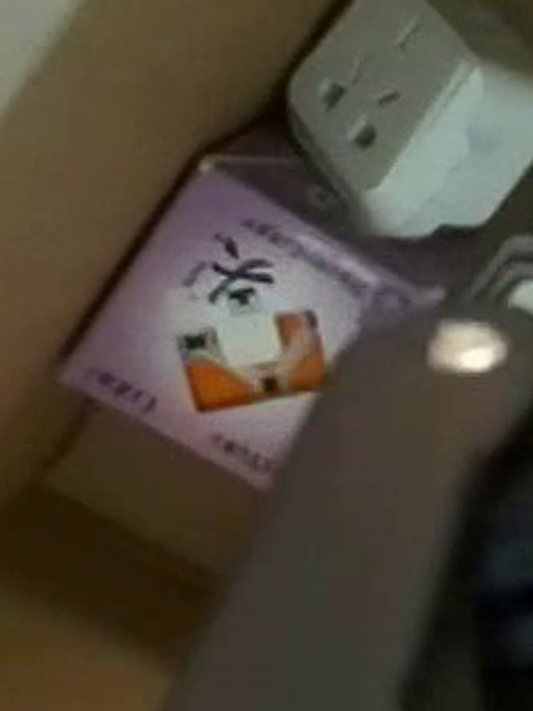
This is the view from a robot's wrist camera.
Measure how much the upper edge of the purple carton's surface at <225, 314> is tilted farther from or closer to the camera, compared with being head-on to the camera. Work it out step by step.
Normal (right, down, forward): (-0.27, 0.34, -0.90)
Result: closer by 19°
